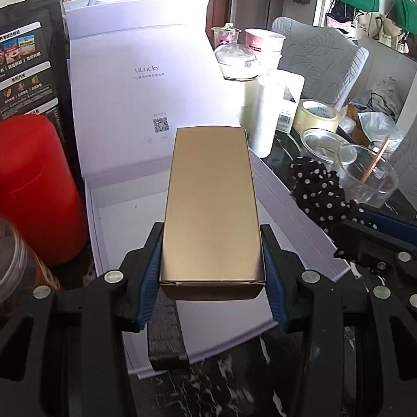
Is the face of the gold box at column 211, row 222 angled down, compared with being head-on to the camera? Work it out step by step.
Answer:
Normal (right, down, forward): (0.02, -0.52, -0.86)
Result: no
